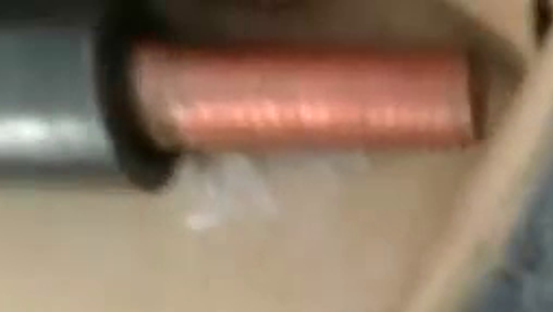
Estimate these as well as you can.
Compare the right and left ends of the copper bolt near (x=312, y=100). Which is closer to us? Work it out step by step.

Ends: right (x=476, y=96); left (x=135, y=105)
Axis, left to right (right, down, forward): x=0.93, y=-0.08, z=-0.35
Result: Right

